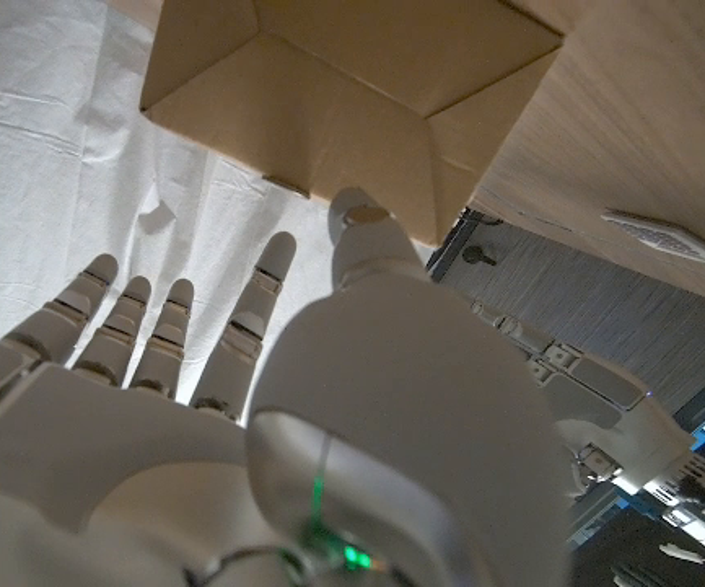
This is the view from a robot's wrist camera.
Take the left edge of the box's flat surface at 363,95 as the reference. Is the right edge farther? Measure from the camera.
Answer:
Yes
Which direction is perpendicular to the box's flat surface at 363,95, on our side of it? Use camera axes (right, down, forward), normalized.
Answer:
[0.34, 0.38, -0.86]
